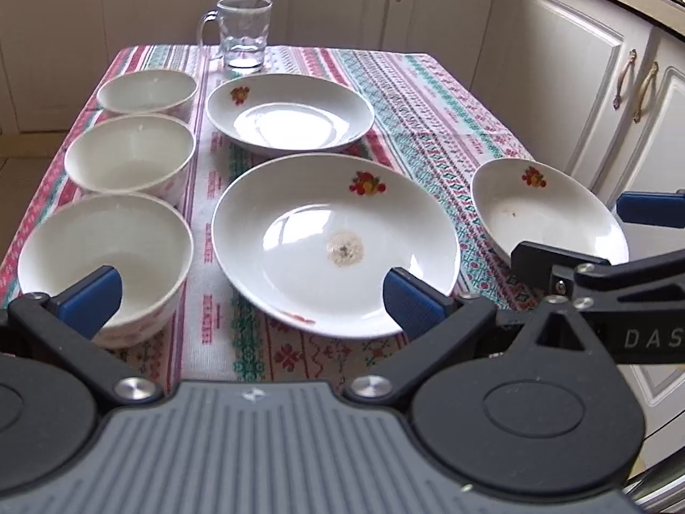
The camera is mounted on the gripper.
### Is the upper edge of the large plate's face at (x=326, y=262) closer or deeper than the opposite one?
deeper

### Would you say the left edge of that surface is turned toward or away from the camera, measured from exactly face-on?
toward

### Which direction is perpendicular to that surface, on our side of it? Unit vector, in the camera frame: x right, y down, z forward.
x=0.21, y=-0.64, z=-0.74

